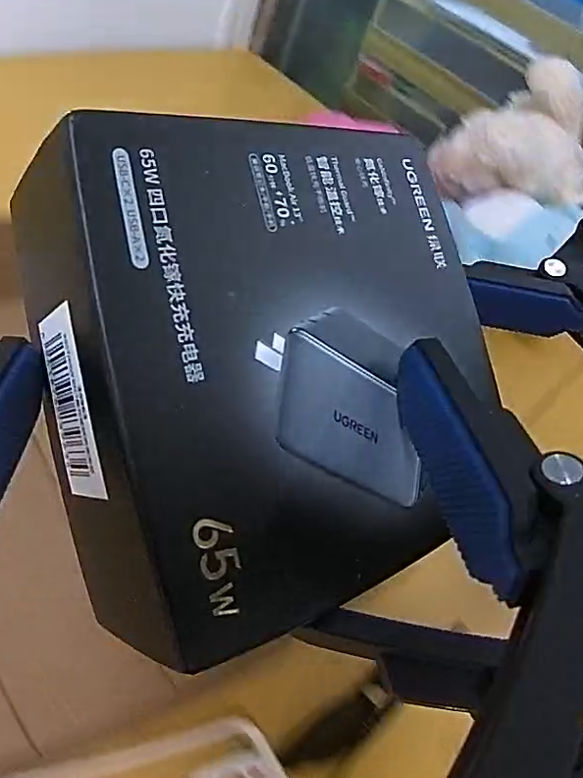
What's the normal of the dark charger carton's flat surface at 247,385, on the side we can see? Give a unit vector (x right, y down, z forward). x=0.51, y=-0.11, z=-0.85
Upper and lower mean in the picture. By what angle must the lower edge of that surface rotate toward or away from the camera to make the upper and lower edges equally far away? turn it away from the camera by 7 degrees
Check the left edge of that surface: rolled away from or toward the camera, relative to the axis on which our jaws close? toward
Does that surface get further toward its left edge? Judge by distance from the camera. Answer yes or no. no
